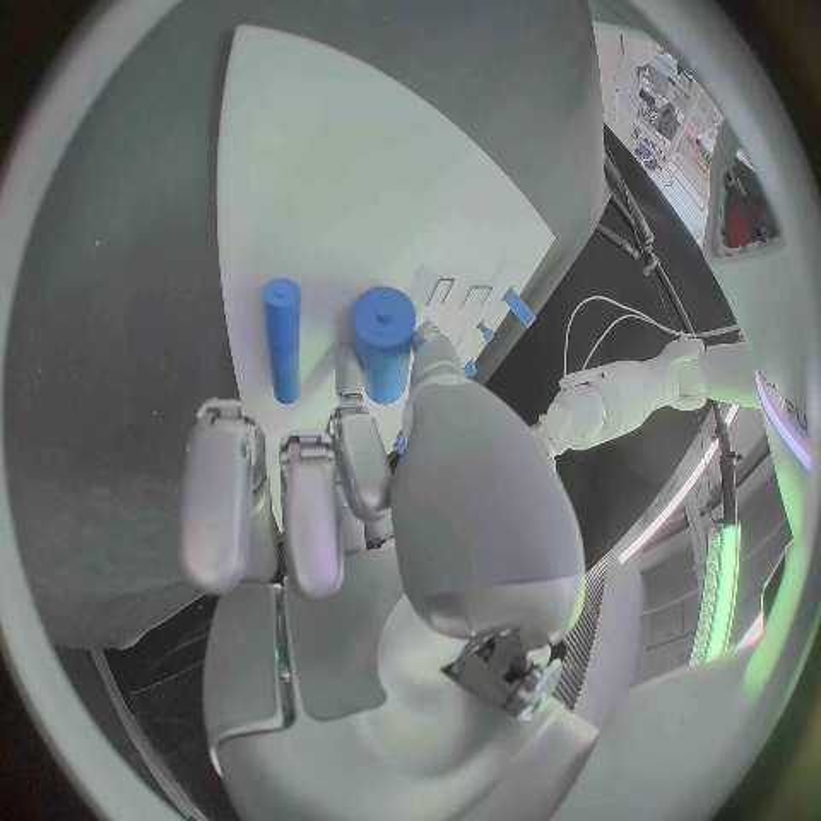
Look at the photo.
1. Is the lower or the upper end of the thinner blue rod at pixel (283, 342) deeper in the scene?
Lower
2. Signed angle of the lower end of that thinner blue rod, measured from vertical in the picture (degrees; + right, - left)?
4
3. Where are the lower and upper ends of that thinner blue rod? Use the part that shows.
(289, 403) and (280, 279)
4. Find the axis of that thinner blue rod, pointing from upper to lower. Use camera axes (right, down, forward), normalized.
[-0.34, 0.55, 0.76]
